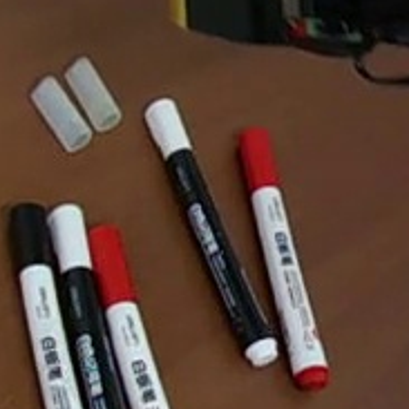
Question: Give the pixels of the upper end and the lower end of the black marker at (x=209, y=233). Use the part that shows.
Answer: (x=157, y=100) and (x=266, y=364)

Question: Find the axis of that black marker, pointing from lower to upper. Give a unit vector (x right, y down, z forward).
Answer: x=-0.35, y=-0.82, z=0.45

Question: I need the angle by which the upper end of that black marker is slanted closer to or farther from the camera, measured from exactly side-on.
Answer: farther by 26 deg

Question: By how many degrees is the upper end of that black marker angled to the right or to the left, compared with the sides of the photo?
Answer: left by 22 deg

